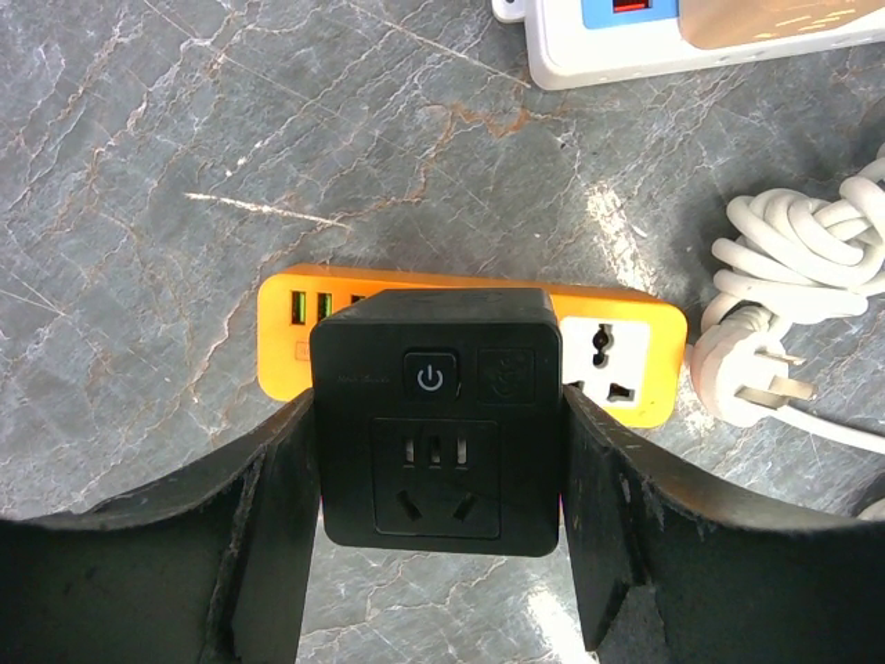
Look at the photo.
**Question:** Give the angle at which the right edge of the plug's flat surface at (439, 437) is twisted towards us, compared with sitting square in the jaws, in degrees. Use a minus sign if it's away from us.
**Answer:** 6

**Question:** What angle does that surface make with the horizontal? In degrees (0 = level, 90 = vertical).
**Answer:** 7 deg

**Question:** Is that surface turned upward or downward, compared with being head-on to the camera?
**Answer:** downward

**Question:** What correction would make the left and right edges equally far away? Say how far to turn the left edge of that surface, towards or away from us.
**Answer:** turn it towards us by 8 deg

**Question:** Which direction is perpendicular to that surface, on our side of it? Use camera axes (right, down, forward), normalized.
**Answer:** [-0.12, 0.16, -0.98]

